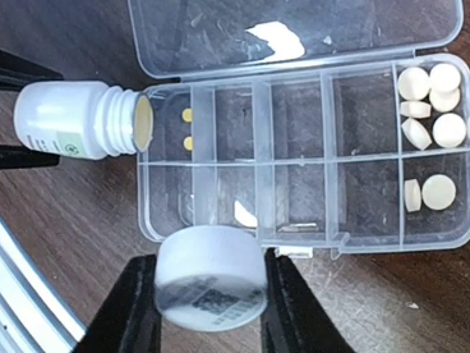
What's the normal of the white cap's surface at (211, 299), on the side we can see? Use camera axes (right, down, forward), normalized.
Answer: (0.12, 0.62, -0.77)
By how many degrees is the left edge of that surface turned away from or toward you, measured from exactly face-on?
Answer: 7 degrees toward me
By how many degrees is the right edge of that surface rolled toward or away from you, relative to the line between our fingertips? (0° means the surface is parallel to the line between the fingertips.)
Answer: 3 degrees away from me
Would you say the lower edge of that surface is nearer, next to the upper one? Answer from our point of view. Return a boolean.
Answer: false
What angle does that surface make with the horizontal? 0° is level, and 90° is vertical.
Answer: 45 degrees
